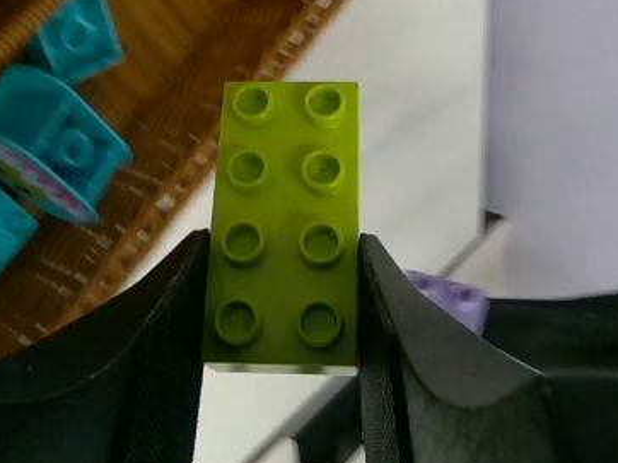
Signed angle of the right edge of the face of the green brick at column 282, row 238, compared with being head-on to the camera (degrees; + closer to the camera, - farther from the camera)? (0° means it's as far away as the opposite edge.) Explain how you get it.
Normal (right, down, forward): [0.01, -0.36, -0.93]
Result: 2

